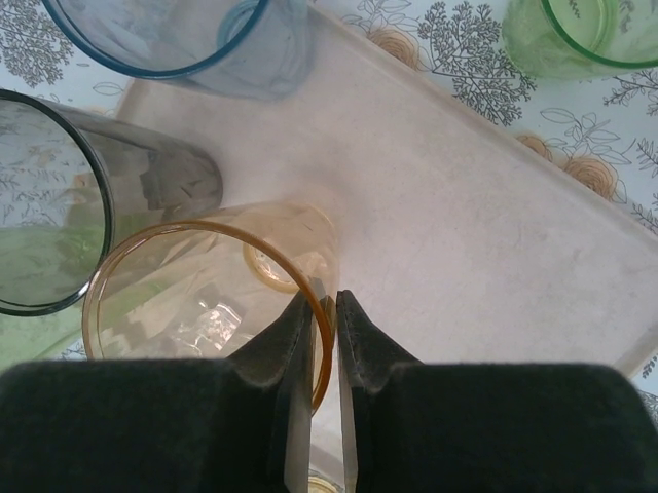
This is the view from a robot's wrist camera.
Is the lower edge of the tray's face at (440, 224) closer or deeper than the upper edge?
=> Deeper.
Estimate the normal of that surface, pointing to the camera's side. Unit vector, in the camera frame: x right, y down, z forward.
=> x=-0.12, y=0.21, z=-0.97
